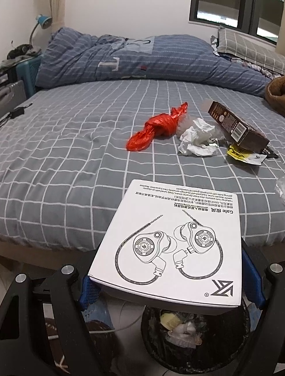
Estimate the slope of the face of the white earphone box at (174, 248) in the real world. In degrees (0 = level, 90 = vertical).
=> 4 degrees
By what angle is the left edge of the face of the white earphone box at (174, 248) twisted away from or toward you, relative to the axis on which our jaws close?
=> 1 degree toward me
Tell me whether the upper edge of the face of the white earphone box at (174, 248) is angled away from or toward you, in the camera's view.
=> away from me
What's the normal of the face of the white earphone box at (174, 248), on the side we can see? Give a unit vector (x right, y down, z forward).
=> x=-0.09, y=-0.71, z=-0.70
